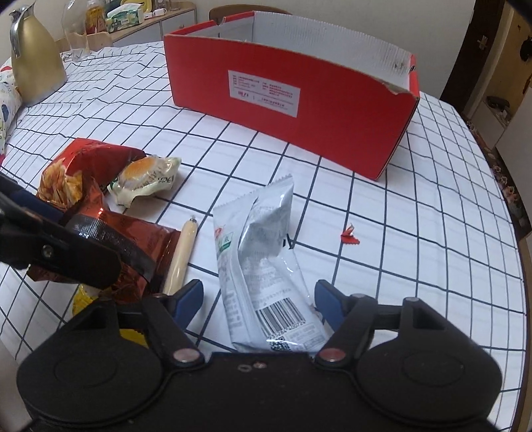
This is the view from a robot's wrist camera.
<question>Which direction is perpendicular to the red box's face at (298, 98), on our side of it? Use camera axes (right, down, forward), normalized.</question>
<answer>(-0.49, 0.74, -0.46)</answer>
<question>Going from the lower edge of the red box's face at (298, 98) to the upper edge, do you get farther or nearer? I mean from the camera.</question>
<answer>Nearer.</answer>
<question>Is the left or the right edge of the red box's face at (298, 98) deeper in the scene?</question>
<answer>The left edge.</answer>
